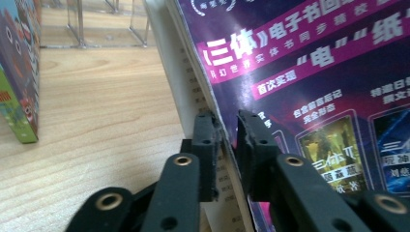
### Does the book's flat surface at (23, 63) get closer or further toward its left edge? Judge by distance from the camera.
closer

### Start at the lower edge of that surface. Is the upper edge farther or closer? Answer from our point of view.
farther

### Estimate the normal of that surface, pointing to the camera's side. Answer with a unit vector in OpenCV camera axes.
x=0.87, y=-0.15, z=0.47

